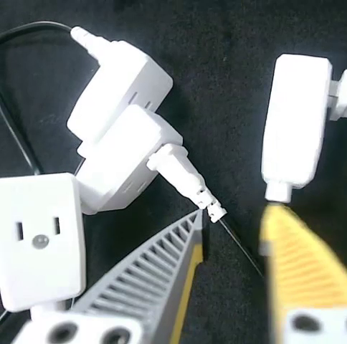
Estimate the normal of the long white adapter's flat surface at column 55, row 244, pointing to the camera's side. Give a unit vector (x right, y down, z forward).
(0.32, -0.06, -0.94)
